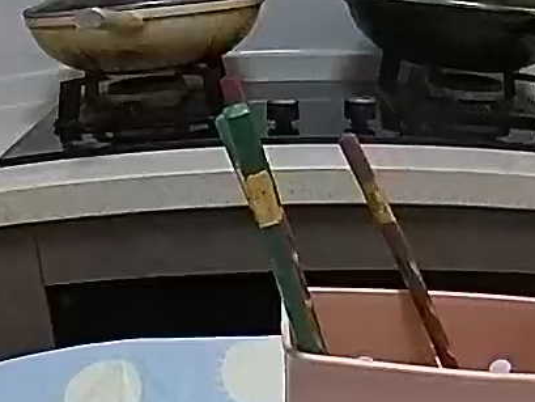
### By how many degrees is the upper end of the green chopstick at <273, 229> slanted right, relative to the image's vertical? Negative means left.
-18

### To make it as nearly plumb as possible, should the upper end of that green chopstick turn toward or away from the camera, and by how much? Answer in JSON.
{"turn": "away", "degrees": 17}

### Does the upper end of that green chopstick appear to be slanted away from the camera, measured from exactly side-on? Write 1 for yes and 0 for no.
0

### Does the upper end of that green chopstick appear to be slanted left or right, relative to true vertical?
left

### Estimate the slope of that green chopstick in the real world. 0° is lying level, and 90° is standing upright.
68°

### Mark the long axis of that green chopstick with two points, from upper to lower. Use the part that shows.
<230, 104> and <313, 356>

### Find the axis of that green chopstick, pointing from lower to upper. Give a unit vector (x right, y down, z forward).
[-0.25, -0.79, -0.55]

